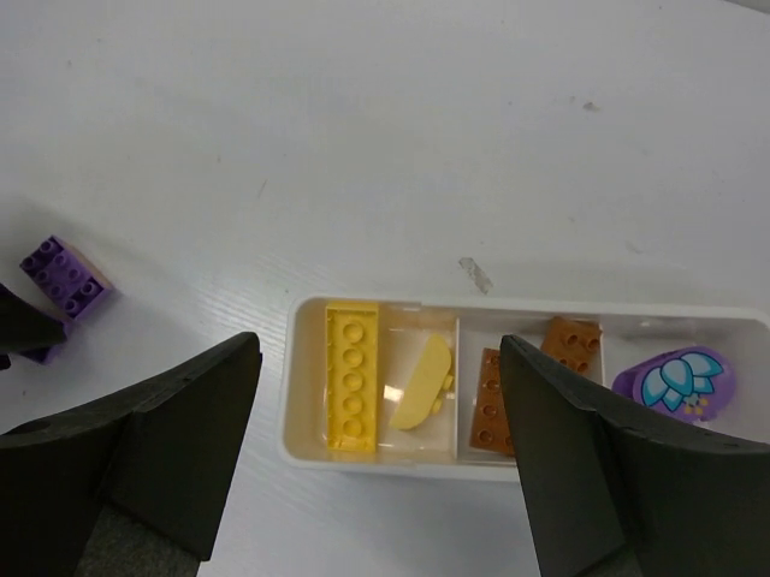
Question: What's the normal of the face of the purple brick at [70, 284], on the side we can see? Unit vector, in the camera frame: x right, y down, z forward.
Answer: [-0.04, -0.27, -0.96]

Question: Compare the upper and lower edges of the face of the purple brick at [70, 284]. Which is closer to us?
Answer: Lower

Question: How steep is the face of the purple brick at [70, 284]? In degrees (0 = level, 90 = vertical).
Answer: 2°

